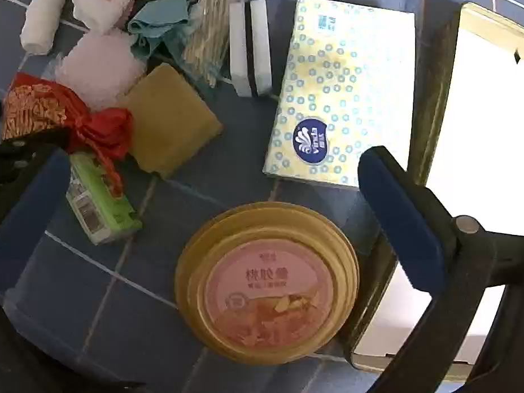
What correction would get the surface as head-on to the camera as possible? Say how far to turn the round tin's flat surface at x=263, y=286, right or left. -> 0 deg.
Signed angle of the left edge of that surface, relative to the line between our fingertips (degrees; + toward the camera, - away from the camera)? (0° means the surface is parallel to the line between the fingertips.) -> -9
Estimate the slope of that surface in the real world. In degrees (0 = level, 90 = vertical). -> 2 deg.
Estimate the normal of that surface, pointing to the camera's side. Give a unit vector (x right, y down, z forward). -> (-0.01, -0.02, -1.00)
